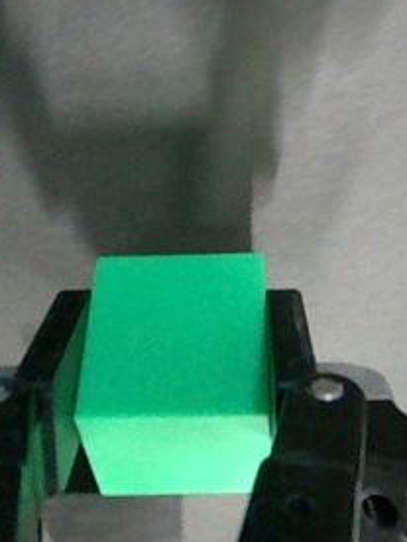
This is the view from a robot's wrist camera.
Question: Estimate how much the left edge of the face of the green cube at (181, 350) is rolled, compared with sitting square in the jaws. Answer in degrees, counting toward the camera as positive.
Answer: 0

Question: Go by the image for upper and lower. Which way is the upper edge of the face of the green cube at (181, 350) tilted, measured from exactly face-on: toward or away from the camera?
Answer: away from the camera

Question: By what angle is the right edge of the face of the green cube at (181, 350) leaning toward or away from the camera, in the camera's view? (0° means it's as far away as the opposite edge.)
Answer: toward the camera by 4 degrees

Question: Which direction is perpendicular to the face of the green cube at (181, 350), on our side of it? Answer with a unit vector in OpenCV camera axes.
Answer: [-0.04, -0.56, -0.83]

